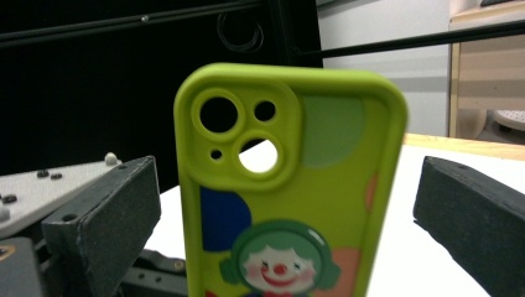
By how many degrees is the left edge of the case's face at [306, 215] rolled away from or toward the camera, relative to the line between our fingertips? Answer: away by 3 deg
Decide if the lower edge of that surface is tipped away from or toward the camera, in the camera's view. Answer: away
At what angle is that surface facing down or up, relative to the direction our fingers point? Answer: down by 3 deg
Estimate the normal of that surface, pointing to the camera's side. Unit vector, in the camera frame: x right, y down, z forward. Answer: x=-0.05, y=0.36, z=-0.93
